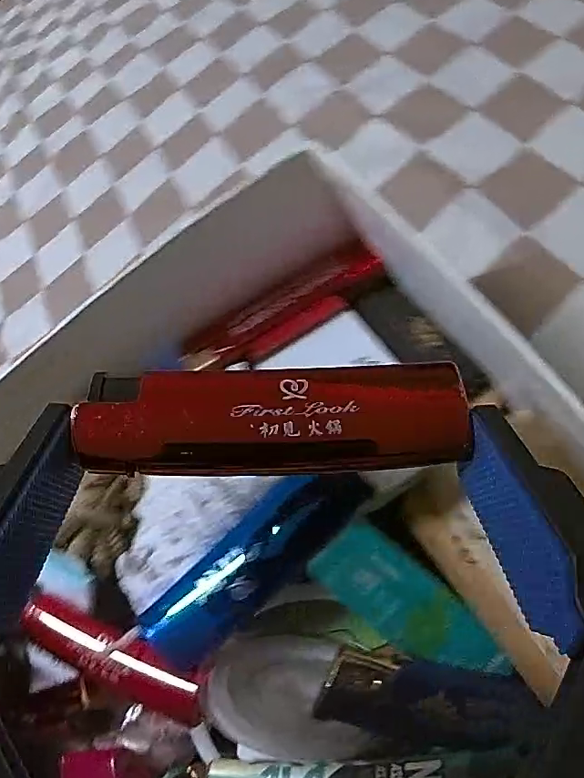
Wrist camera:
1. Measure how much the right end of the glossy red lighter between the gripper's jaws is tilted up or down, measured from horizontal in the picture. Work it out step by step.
Ends: right column 470, row 411; left column 71, row 420
Result: 1 deg up
